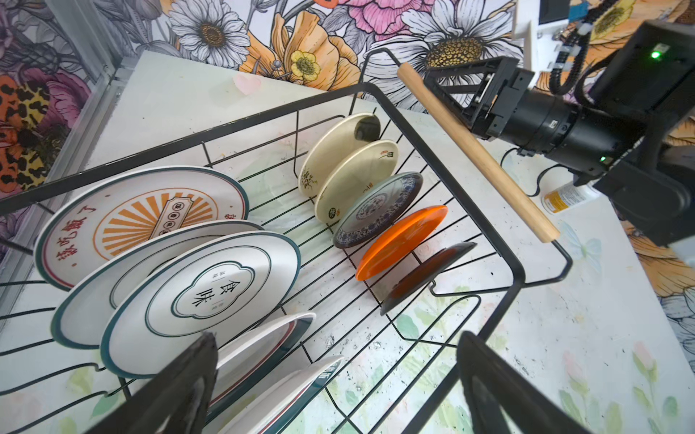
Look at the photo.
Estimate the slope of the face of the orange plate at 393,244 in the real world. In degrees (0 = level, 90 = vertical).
79 degrees
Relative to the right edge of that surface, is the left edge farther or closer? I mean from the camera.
closer
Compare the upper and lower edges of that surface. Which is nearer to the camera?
upper
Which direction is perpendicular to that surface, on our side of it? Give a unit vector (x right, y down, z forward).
x=0.54, y=0.75, z=-0.39
